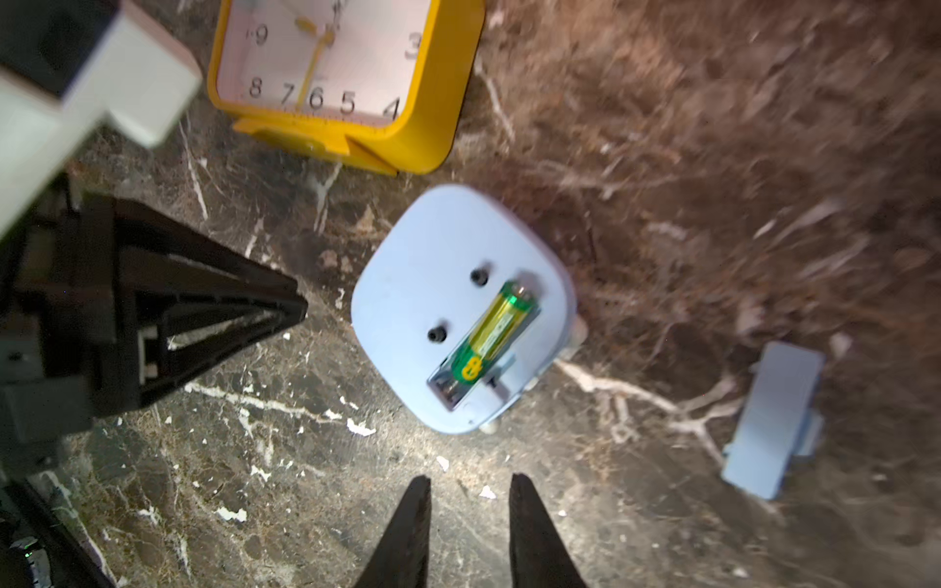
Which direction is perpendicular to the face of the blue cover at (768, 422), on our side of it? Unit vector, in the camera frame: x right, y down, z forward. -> [-0.60, -0.10, -0.79]
